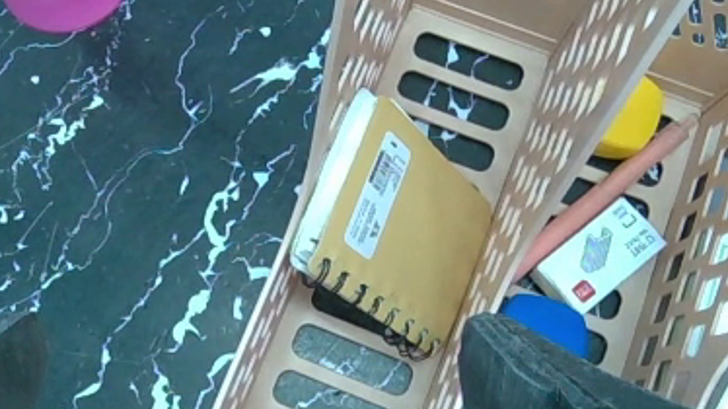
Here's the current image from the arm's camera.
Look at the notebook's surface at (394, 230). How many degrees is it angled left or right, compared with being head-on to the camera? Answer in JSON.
{"direction": "right", "degrees": 50}
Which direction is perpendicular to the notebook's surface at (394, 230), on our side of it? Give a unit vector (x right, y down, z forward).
(0.73, 0.07, -0.68)
